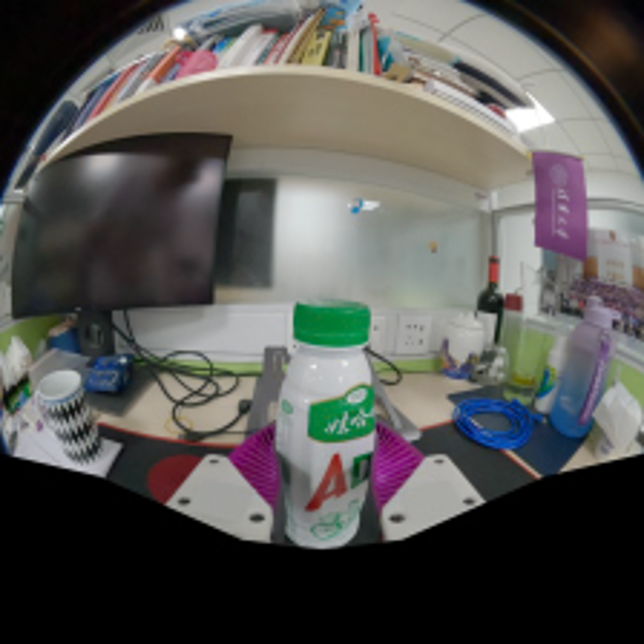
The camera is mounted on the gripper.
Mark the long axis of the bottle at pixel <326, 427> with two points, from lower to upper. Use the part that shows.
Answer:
<322, 548> and <329, 300>
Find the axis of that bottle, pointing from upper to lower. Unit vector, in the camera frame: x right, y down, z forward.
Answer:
[-0.02, 1.00, 0.02]
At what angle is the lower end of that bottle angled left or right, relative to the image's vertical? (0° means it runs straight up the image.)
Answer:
2° left.
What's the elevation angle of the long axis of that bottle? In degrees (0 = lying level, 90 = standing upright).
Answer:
80°.
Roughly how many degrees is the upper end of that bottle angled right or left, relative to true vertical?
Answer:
2° left.
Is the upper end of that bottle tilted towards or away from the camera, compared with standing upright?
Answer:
Away from the camera.
